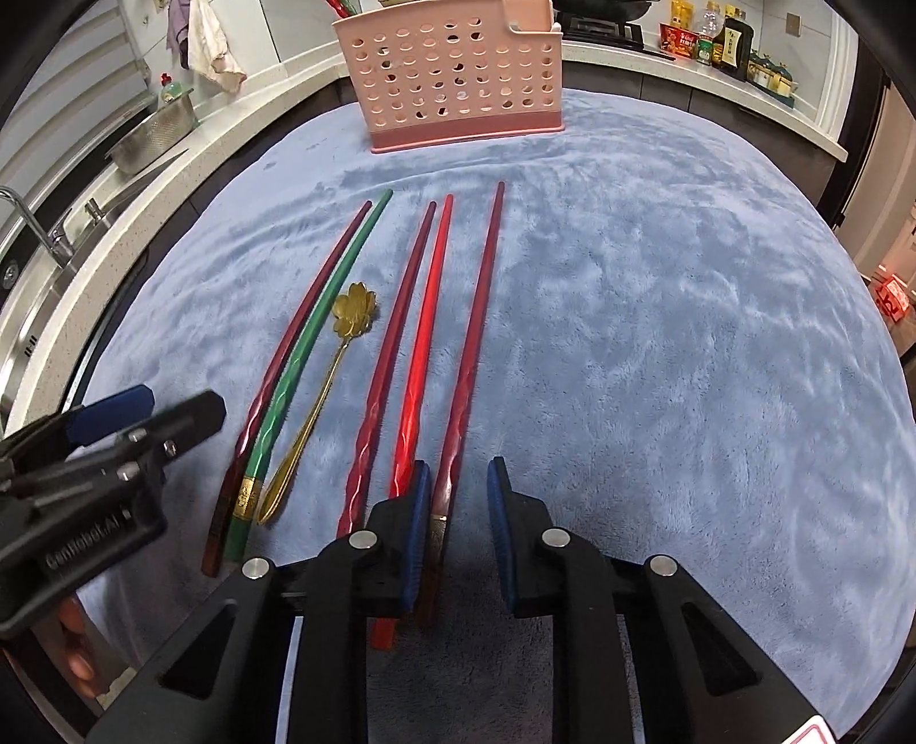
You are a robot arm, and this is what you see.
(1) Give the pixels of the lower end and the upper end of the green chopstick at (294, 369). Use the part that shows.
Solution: (231, 561) and (391, 189)
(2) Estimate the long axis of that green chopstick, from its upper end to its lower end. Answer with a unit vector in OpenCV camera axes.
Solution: x=-0.20, y=0.86, z=-0.47
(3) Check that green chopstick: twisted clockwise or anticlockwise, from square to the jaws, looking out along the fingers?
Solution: Clockwise.
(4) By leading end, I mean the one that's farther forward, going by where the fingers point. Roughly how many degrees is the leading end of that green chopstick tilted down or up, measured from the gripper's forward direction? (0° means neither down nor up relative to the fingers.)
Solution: 48° up.
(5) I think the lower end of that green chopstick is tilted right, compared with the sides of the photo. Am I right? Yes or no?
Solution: No.
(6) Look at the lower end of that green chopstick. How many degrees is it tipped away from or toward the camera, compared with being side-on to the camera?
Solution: 28° toward.
